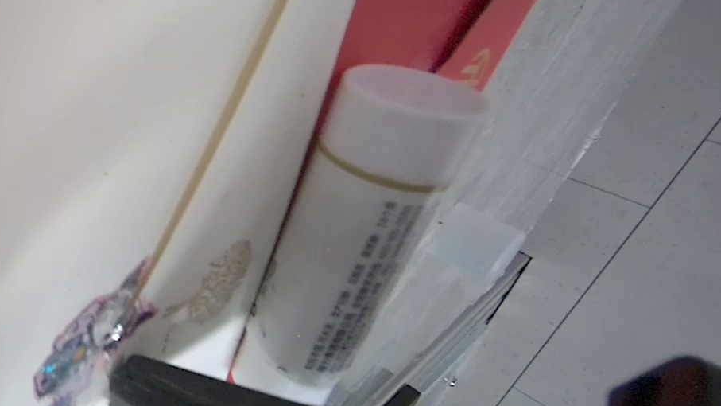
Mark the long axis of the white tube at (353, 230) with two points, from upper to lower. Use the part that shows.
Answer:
(426, 71) and (286, 378)
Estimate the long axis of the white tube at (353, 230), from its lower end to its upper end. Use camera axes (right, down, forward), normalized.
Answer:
(0.33, -0.81, -0.48)
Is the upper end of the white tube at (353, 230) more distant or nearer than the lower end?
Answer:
Nearer.
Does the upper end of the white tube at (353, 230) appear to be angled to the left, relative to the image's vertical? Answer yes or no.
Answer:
No.
